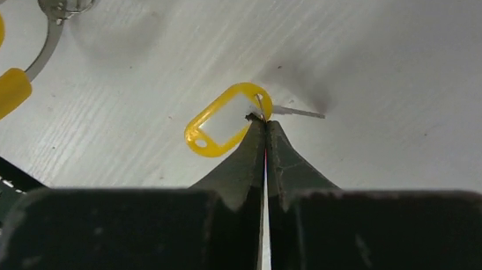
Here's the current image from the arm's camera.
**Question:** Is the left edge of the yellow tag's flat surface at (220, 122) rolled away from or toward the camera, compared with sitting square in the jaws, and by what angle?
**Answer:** Away by 7°

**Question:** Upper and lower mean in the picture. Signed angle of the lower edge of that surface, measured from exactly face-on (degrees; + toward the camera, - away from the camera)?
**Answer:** -26

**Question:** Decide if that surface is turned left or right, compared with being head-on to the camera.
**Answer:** Left

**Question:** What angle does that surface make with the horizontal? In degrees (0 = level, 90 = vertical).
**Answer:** 2°

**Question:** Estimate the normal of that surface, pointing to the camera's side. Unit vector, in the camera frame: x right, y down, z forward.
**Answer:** x=-0.18, y=0.46, z=-0.87

